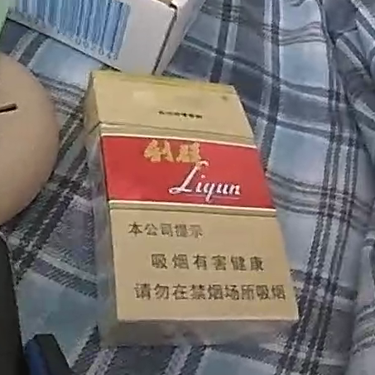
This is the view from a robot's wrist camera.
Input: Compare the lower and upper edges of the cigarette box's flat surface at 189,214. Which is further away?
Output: The upper edge.
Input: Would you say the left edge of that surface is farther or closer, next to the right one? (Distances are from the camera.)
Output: Closer.
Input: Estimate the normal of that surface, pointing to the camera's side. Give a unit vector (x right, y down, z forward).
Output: x=0.33, y=-0.55, z=-0.77
